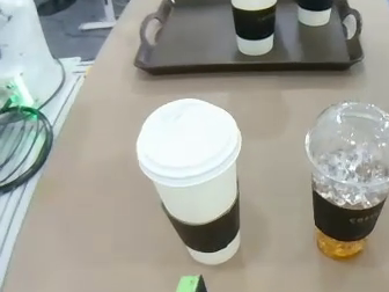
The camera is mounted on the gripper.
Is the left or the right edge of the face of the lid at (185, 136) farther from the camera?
the left edge
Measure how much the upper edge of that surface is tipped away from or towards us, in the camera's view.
away from us by 44°
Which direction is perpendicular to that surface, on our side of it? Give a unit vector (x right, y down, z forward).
(-0.12, -0.68, -0.73)
